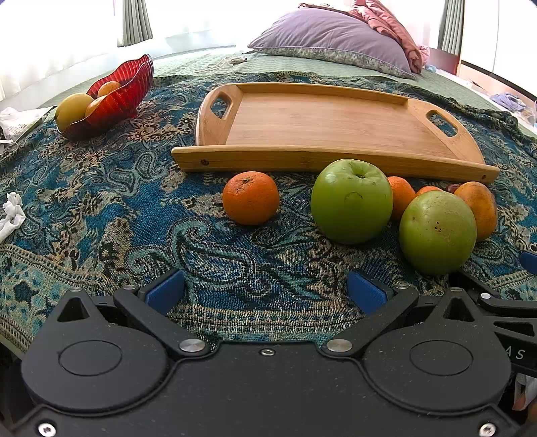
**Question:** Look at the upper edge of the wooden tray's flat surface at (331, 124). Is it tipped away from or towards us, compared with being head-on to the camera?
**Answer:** Away.

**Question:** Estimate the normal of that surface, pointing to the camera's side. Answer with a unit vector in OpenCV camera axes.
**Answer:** (0.00, -0.71, -0.70)

